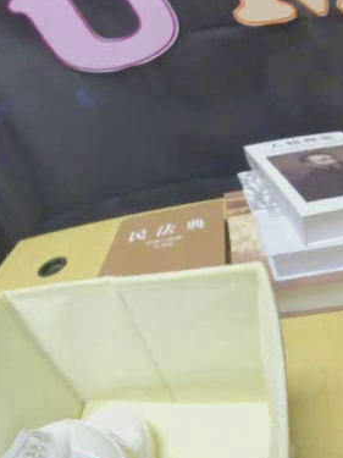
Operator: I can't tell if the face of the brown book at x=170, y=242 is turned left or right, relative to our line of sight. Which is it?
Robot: Left.
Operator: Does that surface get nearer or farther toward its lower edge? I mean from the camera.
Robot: Nearer.
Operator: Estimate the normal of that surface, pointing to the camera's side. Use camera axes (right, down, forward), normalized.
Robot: (-0.28, -0.85, -0.45)
